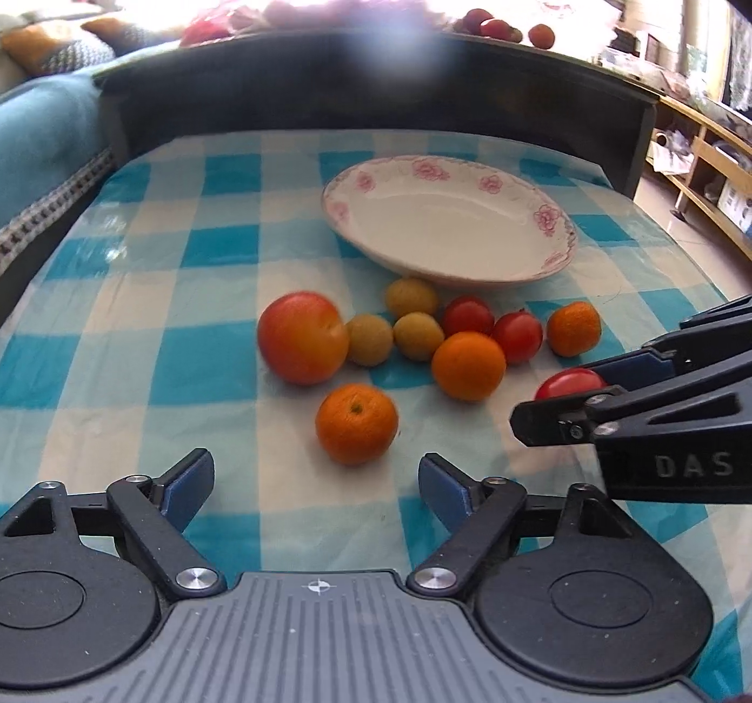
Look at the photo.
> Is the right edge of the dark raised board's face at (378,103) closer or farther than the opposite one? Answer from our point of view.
farther
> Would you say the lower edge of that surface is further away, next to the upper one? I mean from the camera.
yes
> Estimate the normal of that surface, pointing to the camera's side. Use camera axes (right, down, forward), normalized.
(0.18, 0.75, -0.64)
